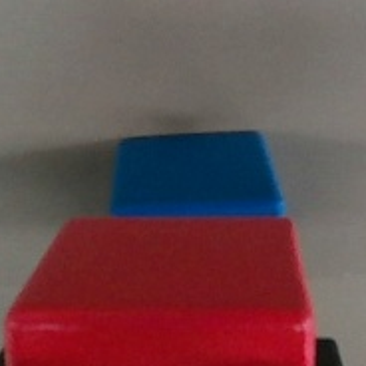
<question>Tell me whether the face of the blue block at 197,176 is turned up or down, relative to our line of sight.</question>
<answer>Up.</answer>
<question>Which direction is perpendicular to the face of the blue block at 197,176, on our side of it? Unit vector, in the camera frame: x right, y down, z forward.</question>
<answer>[-0.04, -0.87, -0.48]</answer>
